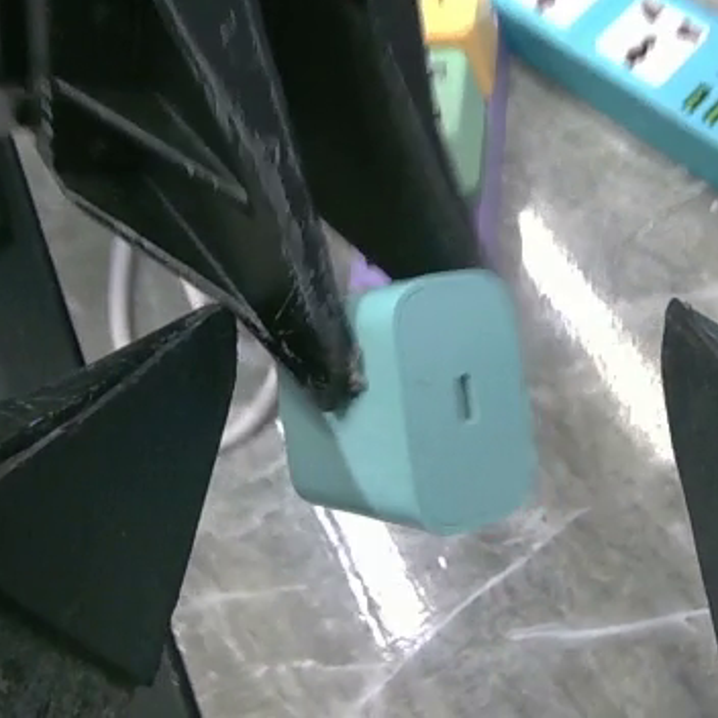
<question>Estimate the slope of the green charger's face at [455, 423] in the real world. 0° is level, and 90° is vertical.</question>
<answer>51°</answer>
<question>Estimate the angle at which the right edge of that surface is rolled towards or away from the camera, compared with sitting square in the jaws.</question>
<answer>away by 37°</answer>
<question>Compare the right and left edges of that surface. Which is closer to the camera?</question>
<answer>left</answer>
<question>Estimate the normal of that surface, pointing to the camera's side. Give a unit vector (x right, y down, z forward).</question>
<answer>[0.48, 0.03, -0.88]</answer>
